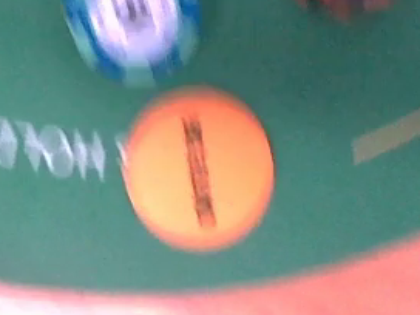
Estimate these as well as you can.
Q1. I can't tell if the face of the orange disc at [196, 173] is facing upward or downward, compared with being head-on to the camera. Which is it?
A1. down

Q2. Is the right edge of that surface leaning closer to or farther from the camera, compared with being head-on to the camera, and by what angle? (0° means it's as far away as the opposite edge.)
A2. farther by 5°

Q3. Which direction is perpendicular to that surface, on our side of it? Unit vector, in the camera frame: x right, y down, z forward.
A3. [0.10, 0.11, -0.99]

